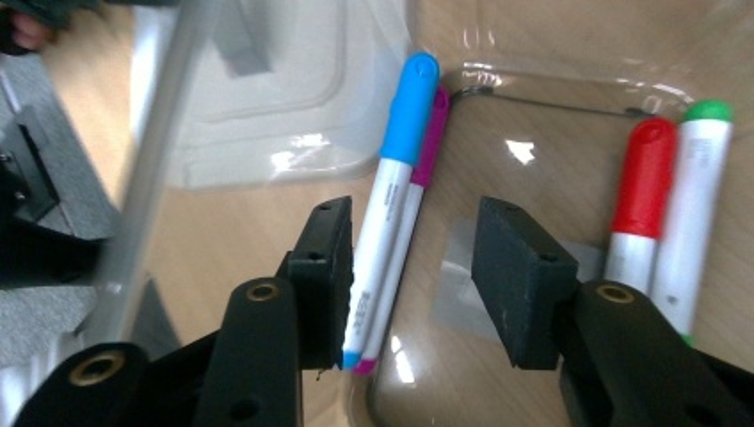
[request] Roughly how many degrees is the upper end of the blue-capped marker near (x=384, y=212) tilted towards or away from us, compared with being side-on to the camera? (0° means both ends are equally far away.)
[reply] towards by 2°
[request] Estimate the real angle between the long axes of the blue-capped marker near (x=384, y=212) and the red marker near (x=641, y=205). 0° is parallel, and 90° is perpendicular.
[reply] 5°
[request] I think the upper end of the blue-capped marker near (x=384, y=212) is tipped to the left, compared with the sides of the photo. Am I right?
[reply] nope
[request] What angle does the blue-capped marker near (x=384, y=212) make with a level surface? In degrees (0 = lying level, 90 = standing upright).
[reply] 4°
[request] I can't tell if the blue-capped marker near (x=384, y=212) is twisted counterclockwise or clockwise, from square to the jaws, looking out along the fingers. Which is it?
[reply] CW
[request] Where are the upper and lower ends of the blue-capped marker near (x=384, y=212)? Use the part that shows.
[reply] (x=423, y=53) and (x=346, y=369)
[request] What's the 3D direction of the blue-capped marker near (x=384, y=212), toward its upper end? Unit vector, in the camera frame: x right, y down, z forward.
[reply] x=0.24, y=-0.97, z=-0.04
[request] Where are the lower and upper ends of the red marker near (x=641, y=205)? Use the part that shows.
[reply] (x=625, y=288) and (x=658, y=118)
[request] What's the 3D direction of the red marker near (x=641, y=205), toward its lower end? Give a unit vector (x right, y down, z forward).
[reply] x=-0.22, y=0.97, z=-0.05
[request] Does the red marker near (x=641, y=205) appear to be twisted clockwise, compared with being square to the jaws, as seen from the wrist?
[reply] yep
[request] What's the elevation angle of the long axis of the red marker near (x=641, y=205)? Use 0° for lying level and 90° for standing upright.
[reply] 1°
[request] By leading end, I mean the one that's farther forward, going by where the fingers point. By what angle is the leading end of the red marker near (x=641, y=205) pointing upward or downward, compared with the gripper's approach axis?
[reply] up by 69°
